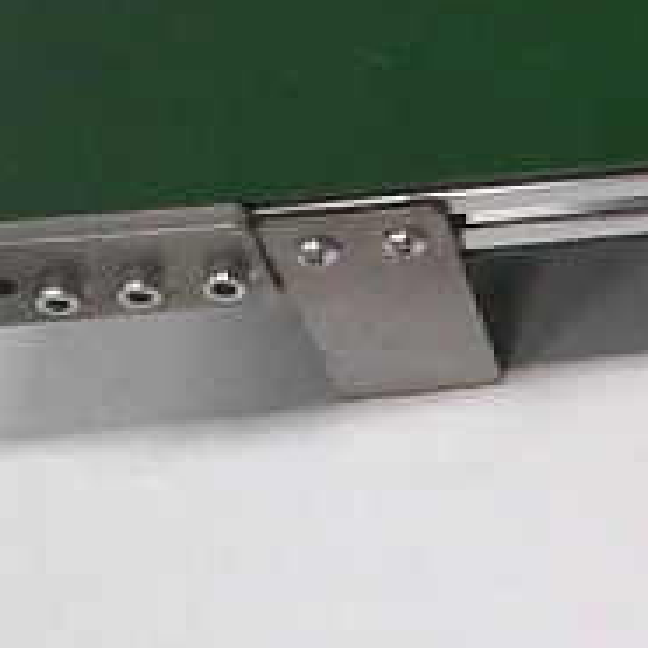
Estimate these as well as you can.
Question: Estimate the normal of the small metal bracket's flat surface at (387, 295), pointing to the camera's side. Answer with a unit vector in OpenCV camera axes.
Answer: [-0.05, 0.86, -0.51]

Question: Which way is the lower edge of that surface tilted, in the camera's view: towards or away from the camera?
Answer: away

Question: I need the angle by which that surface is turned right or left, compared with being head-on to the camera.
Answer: left by 4 degrees

